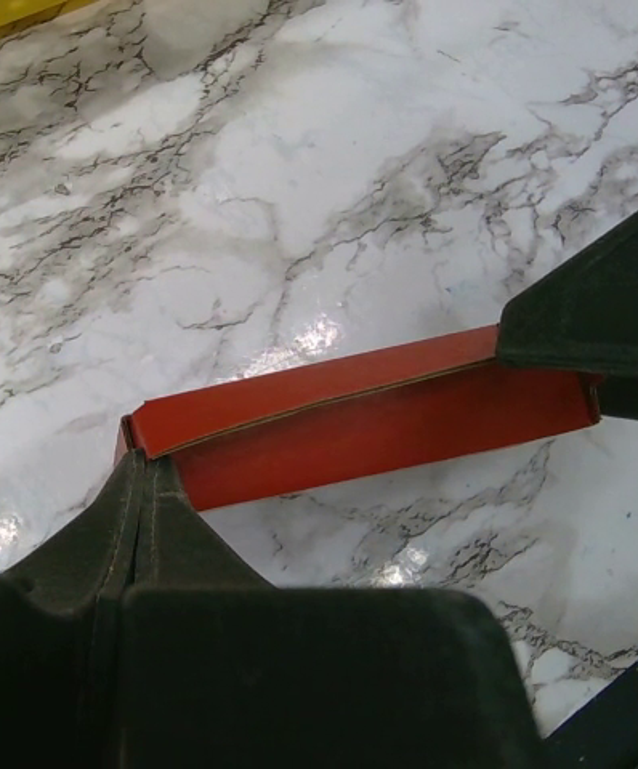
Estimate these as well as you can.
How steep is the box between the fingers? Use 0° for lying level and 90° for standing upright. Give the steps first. Ends: left 117,461; right 598,376
Axis, right to left (right, down, forward): x=-0.91, y=0.15, z=-0.39
Up: x=0.32, y=-0.28, z=-0.90
Result: 1 degree
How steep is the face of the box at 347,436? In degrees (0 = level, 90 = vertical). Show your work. Normal (right, down, forward): x=0.41, y=0.07, z=-0.91
Up: x=0.32, y=-0.28, z=-0.90
Result: 21 degrees
